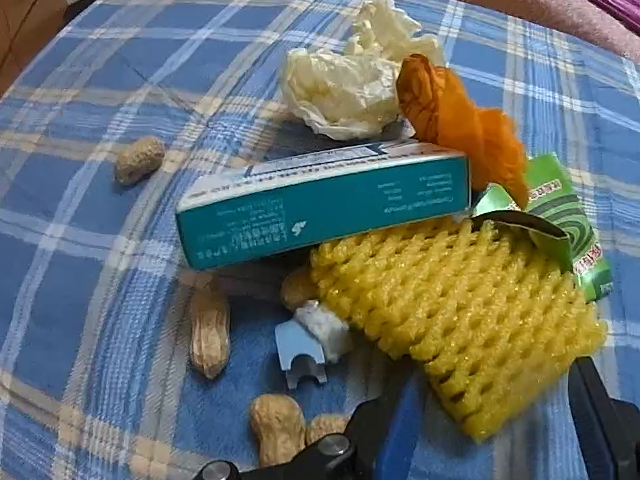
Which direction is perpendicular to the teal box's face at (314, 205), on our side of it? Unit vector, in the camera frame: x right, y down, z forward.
x=0.13, y=0.28, z=-0.95
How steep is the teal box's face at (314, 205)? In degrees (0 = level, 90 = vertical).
50 degrees.
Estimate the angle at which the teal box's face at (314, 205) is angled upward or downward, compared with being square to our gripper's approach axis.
Downward by 6 degrees.
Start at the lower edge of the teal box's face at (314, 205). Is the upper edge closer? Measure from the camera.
Yes.
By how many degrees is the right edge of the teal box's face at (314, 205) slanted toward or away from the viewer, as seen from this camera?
Away from the viewer by 6 degrees.
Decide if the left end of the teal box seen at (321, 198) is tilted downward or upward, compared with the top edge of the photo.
Downward.
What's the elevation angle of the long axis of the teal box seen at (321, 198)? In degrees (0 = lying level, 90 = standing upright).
2 degrees.
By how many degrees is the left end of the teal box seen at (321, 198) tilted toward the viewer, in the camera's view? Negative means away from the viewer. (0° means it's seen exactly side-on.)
5
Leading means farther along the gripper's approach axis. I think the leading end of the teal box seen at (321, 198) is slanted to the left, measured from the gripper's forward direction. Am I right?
No.
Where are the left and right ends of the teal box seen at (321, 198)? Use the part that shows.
(178, 233) and (469, 172)
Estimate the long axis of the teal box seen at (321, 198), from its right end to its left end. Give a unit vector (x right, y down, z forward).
x=-0.98, y=0.21, z=-0.06
